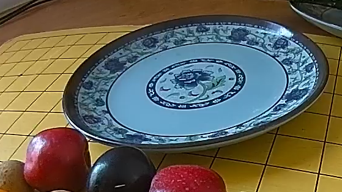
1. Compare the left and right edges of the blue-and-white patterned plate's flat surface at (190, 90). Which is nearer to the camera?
The right edge.
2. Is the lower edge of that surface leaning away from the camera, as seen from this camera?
No.
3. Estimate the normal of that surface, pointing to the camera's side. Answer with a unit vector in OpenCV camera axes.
[-0.16, -0.83, -0.53]
